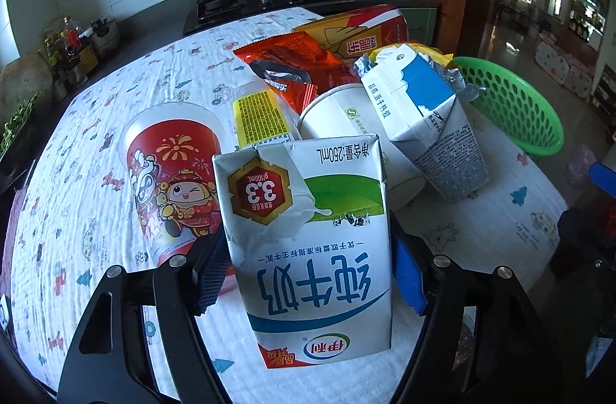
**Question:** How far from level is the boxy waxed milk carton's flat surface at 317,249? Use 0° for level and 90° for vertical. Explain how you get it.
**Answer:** Normal (right, down, forward): (0.13, 0.08, -0.99)
Up: (-0.08, -0.51, -0.85)
Result: 38 deg.

